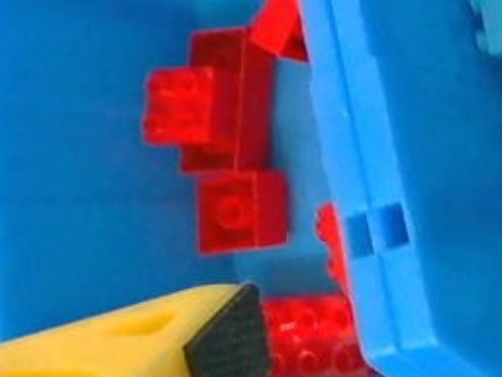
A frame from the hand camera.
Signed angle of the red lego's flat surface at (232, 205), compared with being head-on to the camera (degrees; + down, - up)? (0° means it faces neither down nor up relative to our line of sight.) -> 4
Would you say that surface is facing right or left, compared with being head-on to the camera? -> Left.
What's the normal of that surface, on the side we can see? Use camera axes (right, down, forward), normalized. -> [-0.46, 0.04, -0.88]
